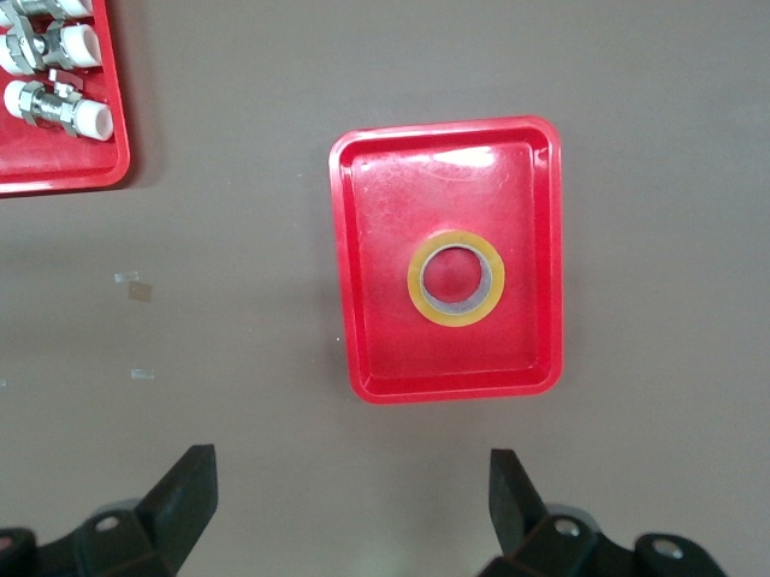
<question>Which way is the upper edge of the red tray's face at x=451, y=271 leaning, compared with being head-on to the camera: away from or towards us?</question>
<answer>Towards us</answer>
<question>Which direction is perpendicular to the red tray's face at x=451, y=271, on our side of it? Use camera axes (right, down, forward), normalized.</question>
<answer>x=-0.03, y=0.19, z=-0.98</answer>
